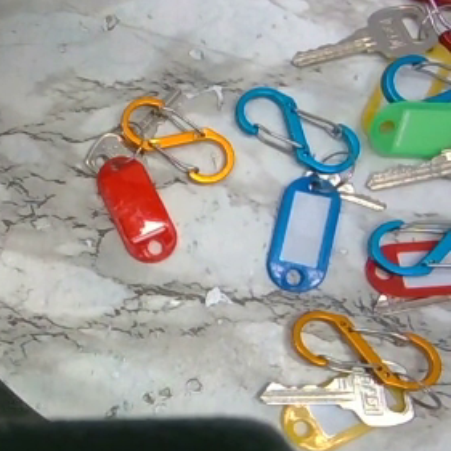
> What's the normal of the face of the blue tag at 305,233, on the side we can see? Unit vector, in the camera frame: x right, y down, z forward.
(0.16, -0.17, -0.97)
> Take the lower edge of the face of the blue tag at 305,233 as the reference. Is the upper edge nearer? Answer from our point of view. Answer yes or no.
no
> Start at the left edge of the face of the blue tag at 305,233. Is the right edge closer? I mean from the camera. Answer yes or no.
no
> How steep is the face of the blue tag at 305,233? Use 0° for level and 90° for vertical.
3 deg
